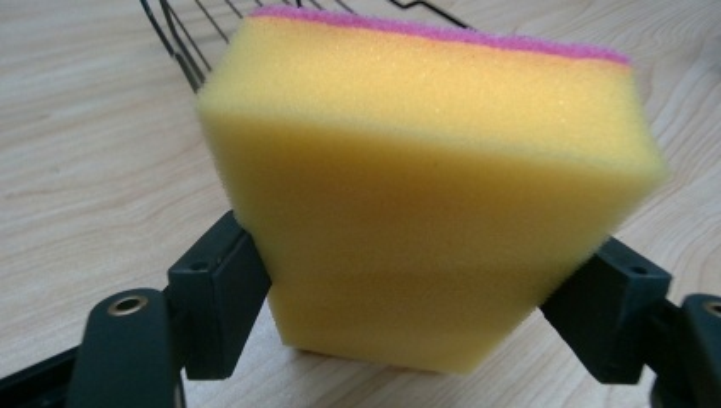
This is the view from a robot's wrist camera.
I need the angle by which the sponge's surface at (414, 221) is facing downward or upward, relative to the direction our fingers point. down by 32°
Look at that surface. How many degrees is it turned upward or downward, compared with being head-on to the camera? down by 53°
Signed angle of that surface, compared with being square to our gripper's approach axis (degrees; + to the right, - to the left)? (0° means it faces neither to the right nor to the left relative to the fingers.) -10
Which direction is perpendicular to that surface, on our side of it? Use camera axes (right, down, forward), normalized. (-0.15, 0.76, -0.63)
